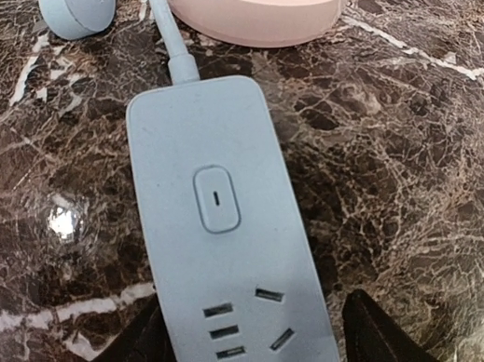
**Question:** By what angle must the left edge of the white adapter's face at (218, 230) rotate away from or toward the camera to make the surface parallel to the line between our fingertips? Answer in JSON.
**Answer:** {"turn": "away", "degrees": 10}

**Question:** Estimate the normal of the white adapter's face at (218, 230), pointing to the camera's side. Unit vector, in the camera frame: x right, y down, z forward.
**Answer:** [0.10, -0.21, -0.97]

